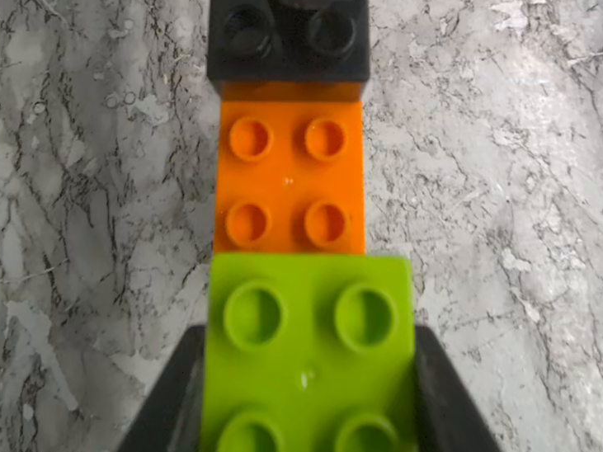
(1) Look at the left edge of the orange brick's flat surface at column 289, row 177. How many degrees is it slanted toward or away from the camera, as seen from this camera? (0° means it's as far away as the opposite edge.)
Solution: 0°
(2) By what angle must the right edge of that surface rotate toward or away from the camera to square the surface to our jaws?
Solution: Turn it 1° toward the camera
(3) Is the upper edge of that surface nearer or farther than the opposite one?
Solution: Farther
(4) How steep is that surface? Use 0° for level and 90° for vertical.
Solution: 6°
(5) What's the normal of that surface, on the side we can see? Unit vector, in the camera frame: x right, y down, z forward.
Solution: [0.01, -0.10, -1.00]
